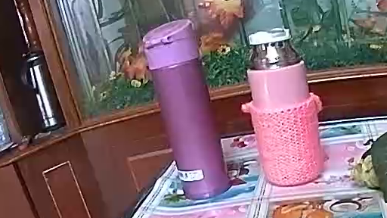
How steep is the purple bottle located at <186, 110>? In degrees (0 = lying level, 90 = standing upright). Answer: 89°
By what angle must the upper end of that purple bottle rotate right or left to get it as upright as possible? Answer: Turn it 1° right
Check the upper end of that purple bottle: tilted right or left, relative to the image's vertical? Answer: Left
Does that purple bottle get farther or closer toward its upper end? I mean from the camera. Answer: Closer
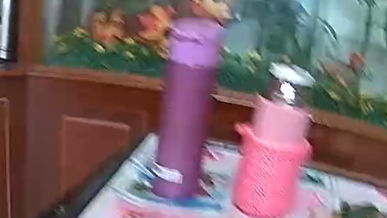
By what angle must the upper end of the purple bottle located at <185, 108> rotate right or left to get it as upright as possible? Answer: Turn it 1° right
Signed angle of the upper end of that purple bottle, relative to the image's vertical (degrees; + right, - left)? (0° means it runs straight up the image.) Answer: 8
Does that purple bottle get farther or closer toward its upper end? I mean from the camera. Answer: Closer
